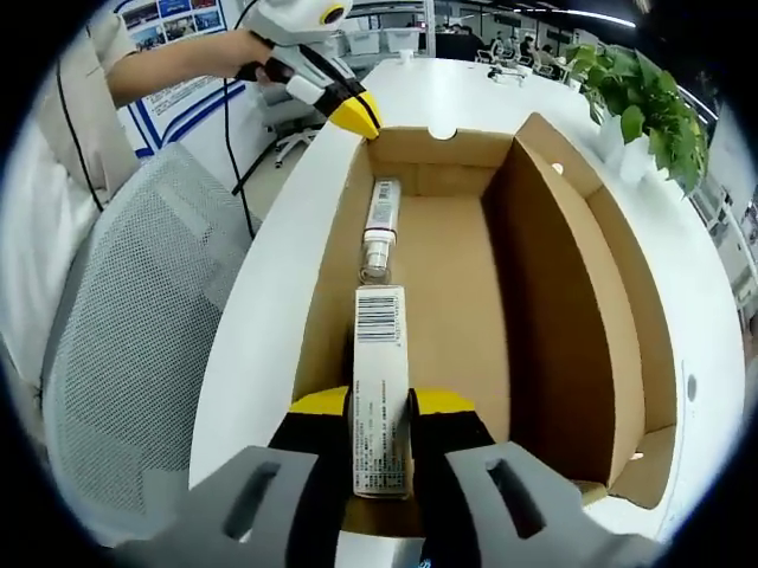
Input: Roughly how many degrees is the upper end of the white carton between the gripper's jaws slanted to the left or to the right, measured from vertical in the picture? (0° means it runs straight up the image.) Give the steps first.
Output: Ends: upper [382, 286]; lower [377, 498]
Result: 1 deg right
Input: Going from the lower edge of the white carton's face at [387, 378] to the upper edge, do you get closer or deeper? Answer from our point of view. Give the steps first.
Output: Normal (right, down, forward): [-0.06, -0.55, -0.83]
Result: deeper
